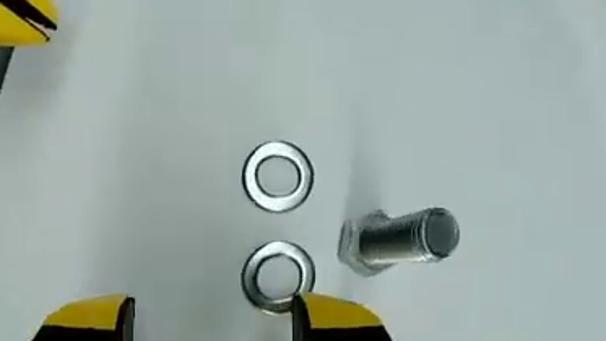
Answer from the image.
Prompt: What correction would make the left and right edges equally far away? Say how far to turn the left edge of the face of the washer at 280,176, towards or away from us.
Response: turn it 10° away from us

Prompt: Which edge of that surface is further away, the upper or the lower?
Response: upper

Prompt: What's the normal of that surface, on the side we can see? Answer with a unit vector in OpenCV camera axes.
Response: x=0.22, y=-0.25, z=-0.94

